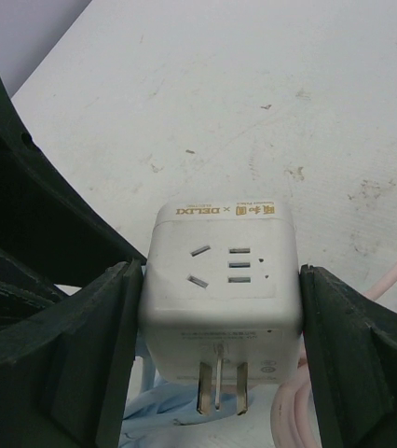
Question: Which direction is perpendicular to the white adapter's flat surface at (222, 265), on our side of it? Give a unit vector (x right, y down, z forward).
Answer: x=-0.13, y=-0.66, z=-0.74

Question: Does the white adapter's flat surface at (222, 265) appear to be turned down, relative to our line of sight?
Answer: no

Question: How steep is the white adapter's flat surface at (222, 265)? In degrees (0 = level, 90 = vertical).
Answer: 20 deg

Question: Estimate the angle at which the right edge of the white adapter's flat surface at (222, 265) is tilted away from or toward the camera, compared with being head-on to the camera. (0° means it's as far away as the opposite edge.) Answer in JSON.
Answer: {"direction": "toward", "degrees": 6}

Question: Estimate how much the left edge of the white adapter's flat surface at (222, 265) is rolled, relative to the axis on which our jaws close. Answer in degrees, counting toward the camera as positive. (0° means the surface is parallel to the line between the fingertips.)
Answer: -5

